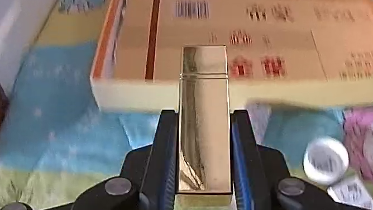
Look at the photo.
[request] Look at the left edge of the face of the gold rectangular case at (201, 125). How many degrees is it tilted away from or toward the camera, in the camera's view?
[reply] 1° away
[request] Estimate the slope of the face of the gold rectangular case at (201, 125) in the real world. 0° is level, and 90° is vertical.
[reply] 15°
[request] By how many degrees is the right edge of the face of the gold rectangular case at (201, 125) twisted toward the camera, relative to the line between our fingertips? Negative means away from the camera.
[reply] 1
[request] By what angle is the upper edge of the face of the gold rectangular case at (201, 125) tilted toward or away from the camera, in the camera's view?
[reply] 20° away
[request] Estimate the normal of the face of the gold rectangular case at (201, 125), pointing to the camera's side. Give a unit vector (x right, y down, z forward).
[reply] (-0.06, -0.40, -0.91)
